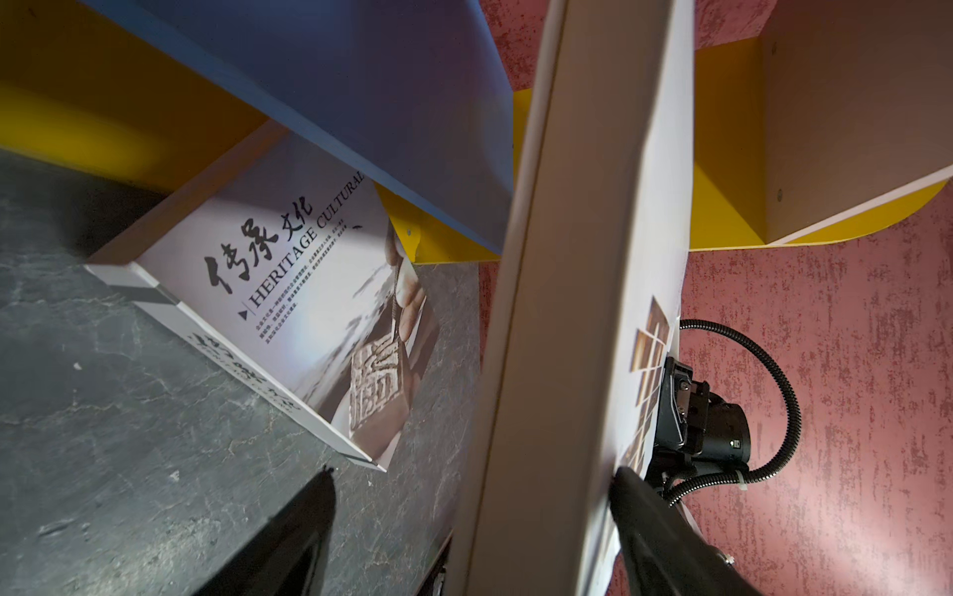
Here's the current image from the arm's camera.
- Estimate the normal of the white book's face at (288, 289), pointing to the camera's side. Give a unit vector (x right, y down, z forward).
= [0.93, 0.06, -0.35]
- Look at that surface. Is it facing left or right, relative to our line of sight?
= right
